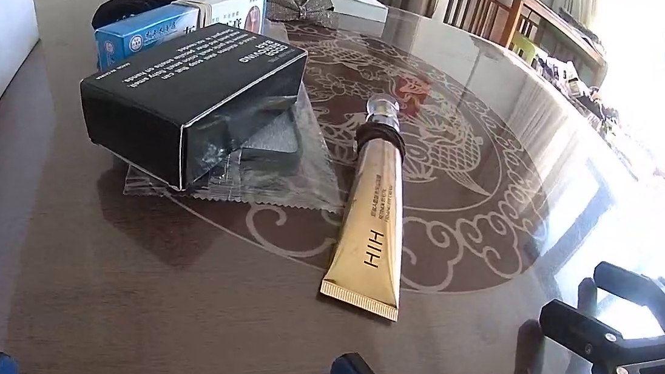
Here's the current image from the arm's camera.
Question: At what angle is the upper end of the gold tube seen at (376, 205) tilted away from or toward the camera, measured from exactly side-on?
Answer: 44 degrees away from the camera

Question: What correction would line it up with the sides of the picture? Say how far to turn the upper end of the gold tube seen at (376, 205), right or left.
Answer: Turn it 6 degrees left

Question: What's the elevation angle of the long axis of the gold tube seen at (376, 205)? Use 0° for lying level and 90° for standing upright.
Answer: 10 degrees

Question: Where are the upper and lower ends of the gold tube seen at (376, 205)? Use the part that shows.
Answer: (381, 95) and (360, 314)

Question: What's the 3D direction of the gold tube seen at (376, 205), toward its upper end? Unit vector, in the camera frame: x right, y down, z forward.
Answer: (0.15, -0.73, 0.66)

